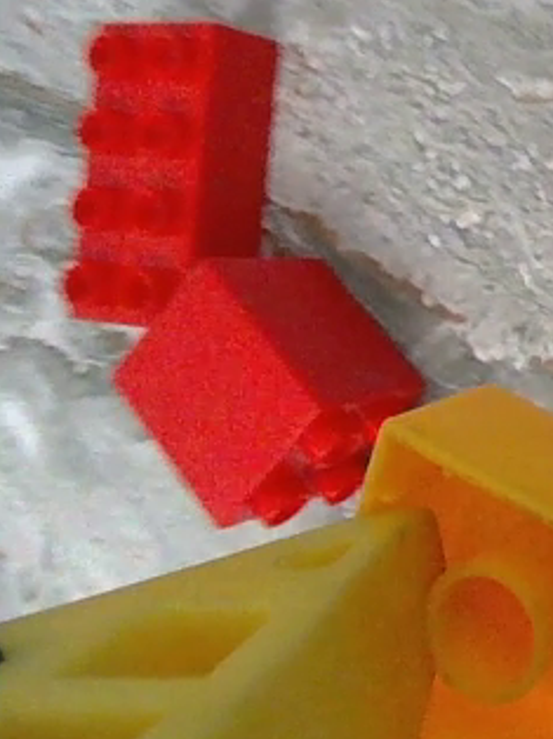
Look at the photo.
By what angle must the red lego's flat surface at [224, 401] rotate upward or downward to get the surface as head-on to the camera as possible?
Turn it 8 degrees up.
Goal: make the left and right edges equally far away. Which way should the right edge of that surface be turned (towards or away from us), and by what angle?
Turn it 45 degrees away from us.
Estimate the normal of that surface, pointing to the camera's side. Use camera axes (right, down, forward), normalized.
[-0.67, 0.08, -0.74]
